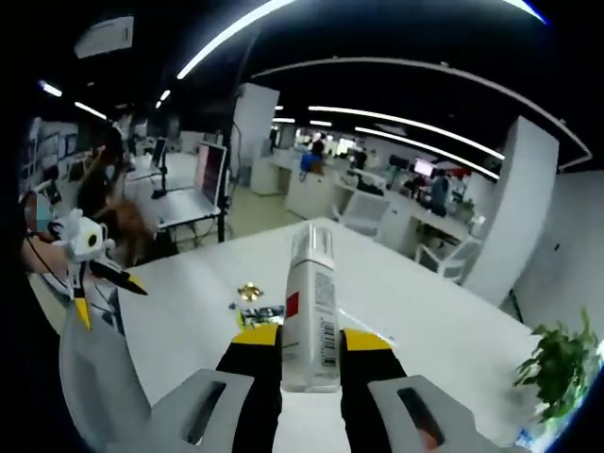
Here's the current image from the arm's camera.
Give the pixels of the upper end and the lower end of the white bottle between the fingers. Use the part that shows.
(313,224) and (310,392)
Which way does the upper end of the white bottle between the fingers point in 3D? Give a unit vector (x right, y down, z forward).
[0.05, -0.65, 0.76]
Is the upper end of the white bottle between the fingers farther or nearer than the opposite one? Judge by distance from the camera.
Farther.
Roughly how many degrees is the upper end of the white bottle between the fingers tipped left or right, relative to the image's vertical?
1 deg right.
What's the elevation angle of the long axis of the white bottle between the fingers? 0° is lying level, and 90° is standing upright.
17 deg.
